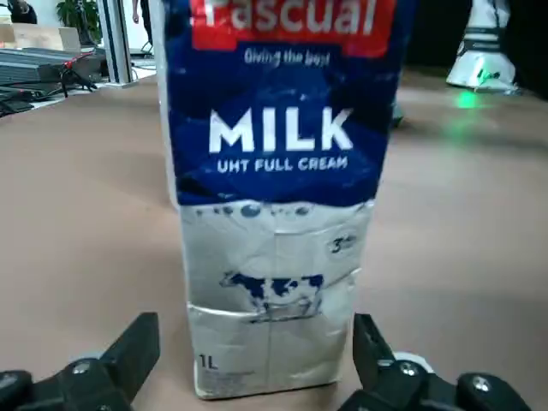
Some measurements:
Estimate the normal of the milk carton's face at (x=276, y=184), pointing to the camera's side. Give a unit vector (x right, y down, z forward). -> (0.14, 0.44, -0.89)
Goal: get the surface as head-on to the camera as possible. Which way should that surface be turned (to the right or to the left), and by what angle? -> Turn it 9 degrees to the left.
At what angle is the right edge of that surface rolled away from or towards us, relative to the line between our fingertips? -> 9 degrees away from us.
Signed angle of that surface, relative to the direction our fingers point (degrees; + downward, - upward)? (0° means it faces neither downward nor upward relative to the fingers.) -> 20
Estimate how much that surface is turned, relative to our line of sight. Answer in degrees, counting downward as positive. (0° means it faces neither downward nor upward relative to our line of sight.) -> 23
